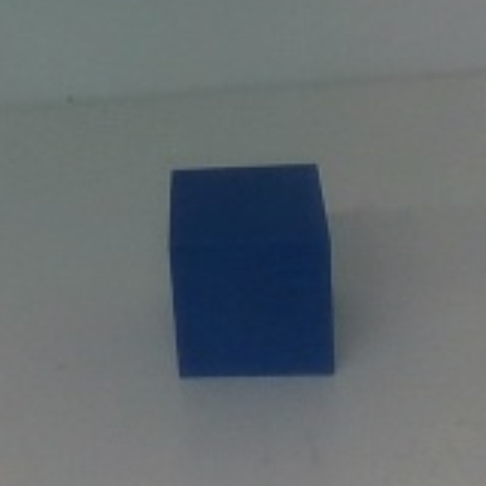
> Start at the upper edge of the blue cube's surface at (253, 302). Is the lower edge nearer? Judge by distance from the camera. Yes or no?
no
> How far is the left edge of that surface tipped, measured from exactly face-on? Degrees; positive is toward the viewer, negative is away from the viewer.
4
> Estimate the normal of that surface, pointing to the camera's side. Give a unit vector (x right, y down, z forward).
(0.06, 0.53, -0.85)
